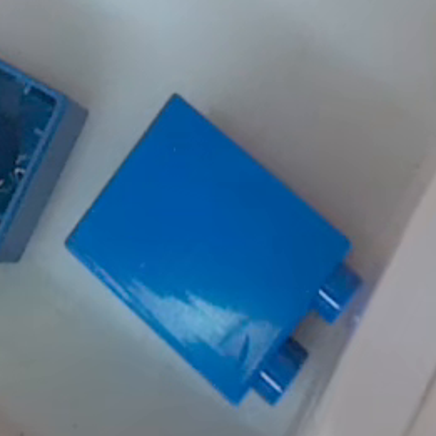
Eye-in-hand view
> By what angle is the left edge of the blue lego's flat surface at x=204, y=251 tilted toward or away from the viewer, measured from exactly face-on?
Away from the viewer by 7 deg
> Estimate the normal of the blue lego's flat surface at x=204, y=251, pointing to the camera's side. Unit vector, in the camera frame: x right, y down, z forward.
[-0.11, -0.05, -0.99]
